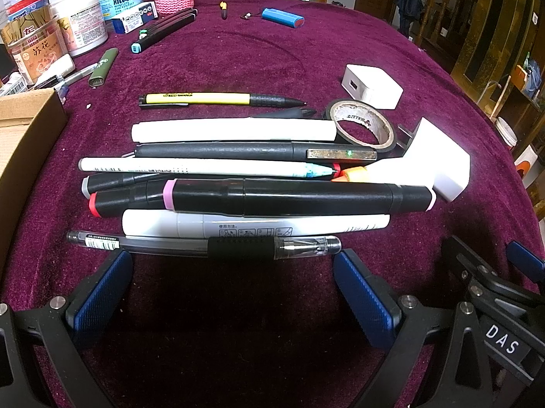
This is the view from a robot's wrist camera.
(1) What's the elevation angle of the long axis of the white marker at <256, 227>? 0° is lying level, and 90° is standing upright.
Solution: 1°.
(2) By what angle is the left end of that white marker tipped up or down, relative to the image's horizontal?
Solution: 0°.
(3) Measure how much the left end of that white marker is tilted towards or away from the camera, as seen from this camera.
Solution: Towards by 6°.
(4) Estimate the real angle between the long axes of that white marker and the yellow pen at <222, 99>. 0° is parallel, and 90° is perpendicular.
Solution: 2°.
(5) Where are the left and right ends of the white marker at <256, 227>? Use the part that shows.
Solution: <122, 222> and <390, 221>
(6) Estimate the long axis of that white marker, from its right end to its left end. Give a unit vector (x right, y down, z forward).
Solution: (-0.99, 0.00, -0.15)
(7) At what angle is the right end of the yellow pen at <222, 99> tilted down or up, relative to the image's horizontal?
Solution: Down by 1°.
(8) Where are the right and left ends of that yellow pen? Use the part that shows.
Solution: <305, 103> and <138, 101>
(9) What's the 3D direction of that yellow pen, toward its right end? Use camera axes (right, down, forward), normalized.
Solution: (0.99, 0.03, 0.15)
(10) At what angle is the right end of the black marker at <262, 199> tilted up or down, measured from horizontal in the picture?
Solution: Down by 1°.
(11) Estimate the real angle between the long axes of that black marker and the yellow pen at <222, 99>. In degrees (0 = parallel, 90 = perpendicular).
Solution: 4°.
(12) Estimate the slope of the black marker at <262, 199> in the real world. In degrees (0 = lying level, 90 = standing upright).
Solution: 3°.
